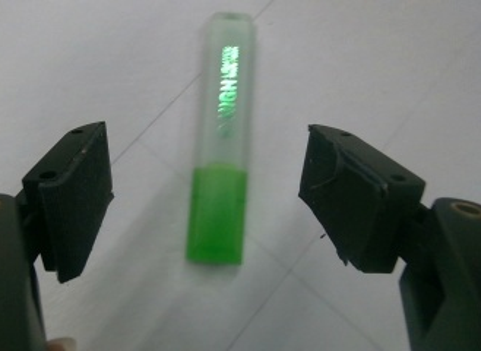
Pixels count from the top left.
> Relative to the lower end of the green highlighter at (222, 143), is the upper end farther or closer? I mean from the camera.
Farther
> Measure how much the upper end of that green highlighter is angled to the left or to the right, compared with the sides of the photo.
Right by 5 degrees
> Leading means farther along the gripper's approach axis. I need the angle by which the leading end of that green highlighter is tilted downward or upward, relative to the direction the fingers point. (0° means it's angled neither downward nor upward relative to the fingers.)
Up by 53 degrees
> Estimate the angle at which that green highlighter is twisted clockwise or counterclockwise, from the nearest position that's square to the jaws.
CW by 8 degrees
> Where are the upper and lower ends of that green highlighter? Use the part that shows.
(232, 12) and (212, 264)
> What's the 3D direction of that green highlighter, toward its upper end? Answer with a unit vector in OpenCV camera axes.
[0.05, -0.94, 0.34]
